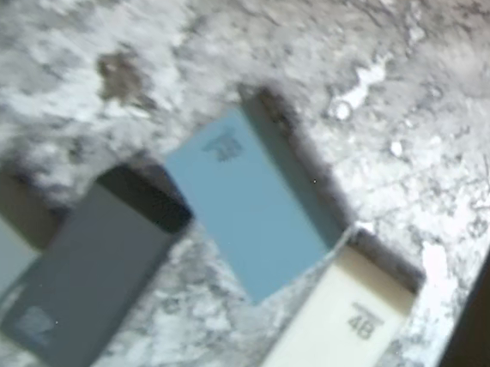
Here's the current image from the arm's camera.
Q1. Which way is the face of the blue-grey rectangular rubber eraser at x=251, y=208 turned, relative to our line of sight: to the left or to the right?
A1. left

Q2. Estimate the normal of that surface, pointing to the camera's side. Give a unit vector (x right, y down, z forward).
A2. x=-0.47, y=0.36, z=-0.81

